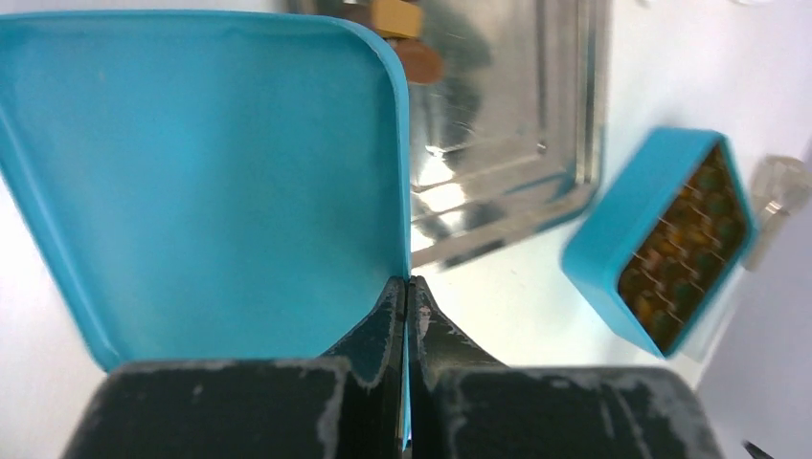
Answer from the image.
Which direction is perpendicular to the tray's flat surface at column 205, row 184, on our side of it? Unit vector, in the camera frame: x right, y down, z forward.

(-0.21, 0.42, -0.88)

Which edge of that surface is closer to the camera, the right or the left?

right

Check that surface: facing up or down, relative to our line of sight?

down

